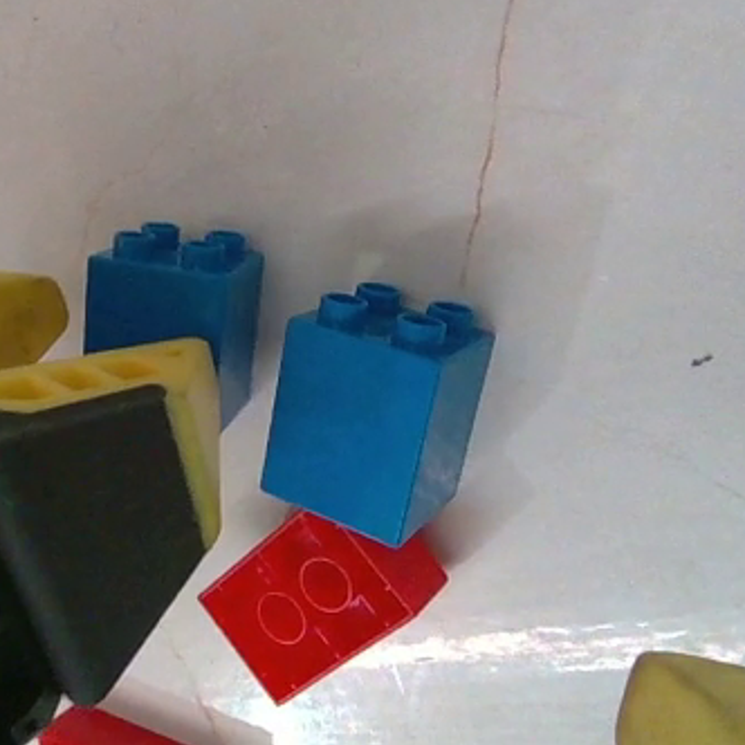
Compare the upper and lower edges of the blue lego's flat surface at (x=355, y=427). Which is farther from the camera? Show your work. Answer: Normal (right, down, forward): (-0.40, 0.20, -0.89)
Result: the lower edge
